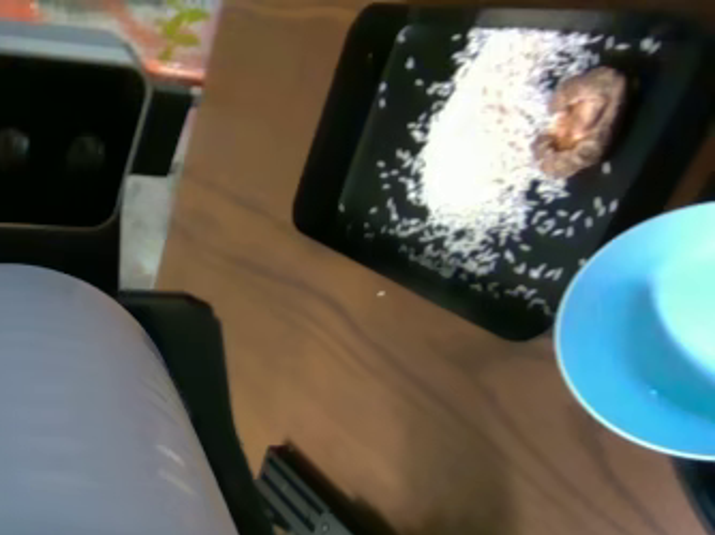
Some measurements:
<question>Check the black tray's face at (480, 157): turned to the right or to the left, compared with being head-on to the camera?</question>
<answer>To the left</answer>
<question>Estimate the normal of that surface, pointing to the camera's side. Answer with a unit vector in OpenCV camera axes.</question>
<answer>[-0.74, -0.06, -0.67]</answer>
